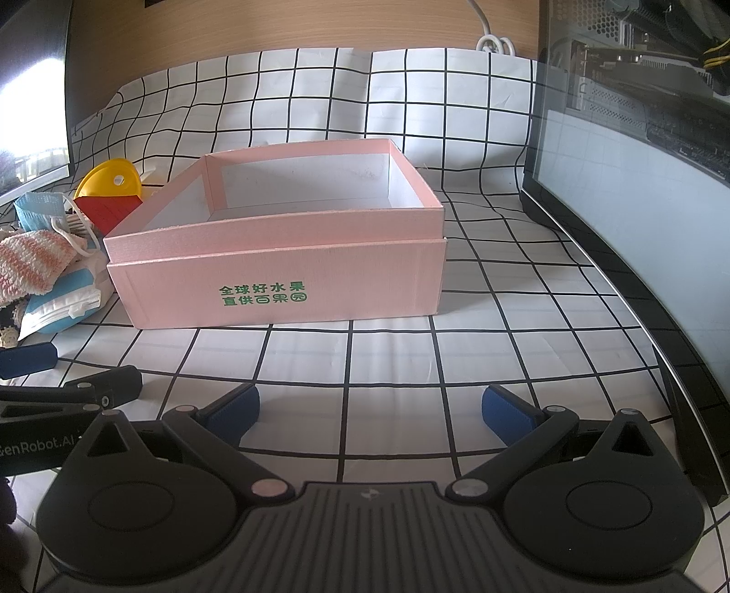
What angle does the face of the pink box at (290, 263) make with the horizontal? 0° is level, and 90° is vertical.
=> 83 deg
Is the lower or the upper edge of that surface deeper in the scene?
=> the lower edge
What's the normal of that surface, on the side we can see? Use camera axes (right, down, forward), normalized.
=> x=0.10, y=0.51, z=-0.86
